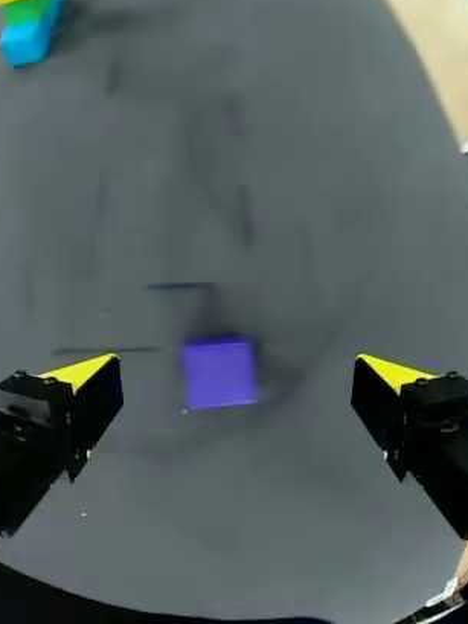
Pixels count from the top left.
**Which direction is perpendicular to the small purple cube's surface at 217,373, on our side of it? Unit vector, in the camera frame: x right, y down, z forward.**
x=0.18, y=0.02, z=-0.98

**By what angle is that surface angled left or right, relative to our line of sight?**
8 deg right

